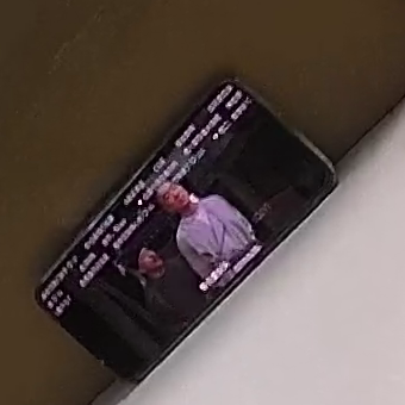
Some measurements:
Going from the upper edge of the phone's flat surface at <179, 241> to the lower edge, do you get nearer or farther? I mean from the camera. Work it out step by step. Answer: Normal (right, down, forward): x=-0.20, y=0.17, z=-0.96
Result: farther
